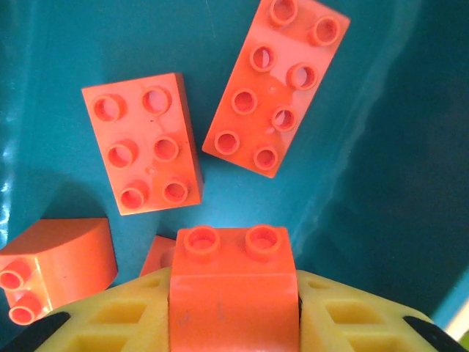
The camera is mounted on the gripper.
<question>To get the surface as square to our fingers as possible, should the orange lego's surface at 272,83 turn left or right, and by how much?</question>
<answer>Turn it 3° left</answer>
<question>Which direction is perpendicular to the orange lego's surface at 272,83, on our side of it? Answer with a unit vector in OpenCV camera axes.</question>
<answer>x=0.04, y=0.31, z=-0.95</answer>
